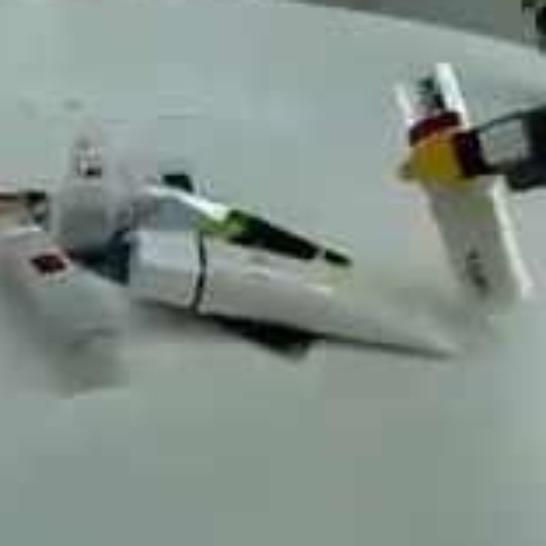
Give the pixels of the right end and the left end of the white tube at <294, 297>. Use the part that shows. <456, 339> and <131, 257>
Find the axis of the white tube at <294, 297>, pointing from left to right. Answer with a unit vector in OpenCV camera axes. x=0.93, y=0.24, z=0.29
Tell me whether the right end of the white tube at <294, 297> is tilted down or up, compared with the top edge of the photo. down
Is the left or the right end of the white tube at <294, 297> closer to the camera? the left end
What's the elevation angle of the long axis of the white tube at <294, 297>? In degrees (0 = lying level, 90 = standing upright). 7°
